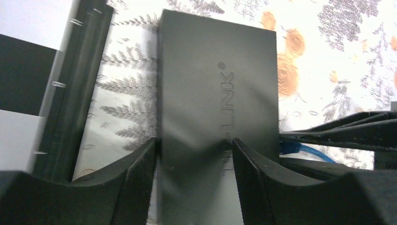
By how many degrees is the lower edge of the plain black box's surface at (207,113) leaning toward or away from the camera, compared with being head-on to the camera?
5 degrees toward
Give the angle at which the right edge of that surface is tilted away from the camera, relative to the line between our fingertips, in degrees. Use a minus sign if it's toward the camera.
20
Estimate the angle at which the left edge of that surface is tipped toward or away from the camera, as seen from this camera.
23 degrees toward
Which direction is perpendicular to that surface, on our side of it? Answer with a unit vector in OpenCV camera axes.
[0.35, -0.08, -0.93]
